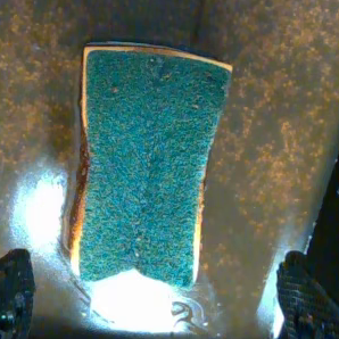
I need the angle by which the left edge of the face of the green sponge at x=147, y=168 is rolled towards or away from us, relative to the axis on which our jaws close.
towards by 4°
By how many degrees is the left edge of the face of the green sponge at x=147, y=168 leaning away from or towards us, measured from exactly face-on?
towards by 3°
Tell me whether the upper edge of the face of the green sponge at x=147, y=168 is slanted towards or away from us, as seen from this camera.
towards
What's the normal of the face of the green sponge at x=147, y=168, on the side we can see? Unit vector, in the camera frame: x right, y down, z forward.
(0.10, 0.30, -0.95)
